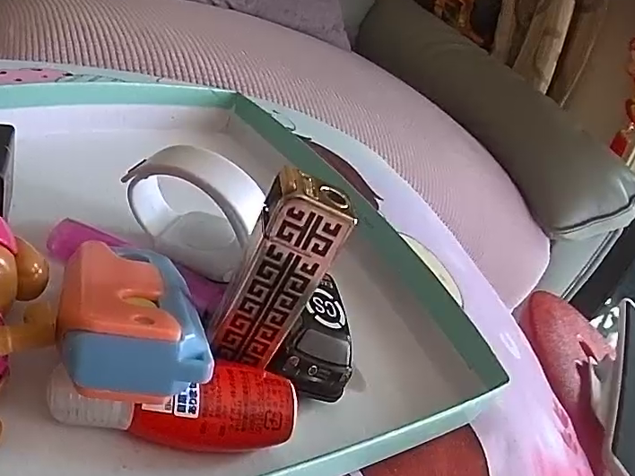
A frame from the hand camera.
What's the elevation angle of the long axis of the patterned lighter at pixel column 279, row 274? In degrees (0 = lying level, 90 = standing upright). 89°.
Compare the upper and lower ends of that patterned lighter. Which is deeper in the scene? Lower.
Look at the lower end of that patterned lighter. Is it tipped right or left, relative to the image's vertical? Left.
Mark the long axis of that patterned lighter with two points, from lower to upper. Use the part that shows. column 230, row 366 and column 324, row 180
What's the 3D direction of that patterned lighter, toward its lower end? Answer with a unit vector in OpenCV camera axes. (-0.44, 0.77, 0.46)
